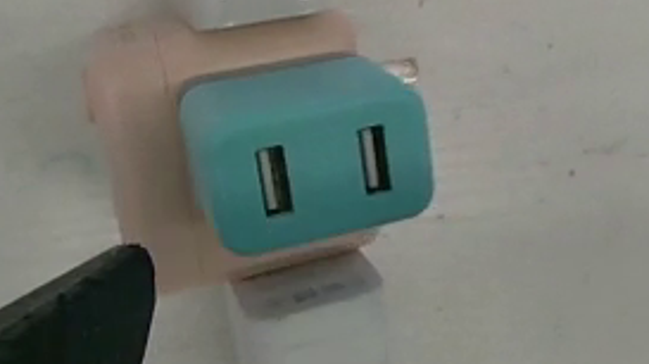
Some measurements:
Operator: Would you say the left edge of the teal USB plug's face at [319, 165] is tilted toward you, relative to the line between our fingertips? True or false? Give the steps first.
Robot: Normal (right, down, forward): x=0.21, y=0.23, z=-0.95
Line between the fingertips: x=0.99, y=0.01, z=-0.15
Result: True
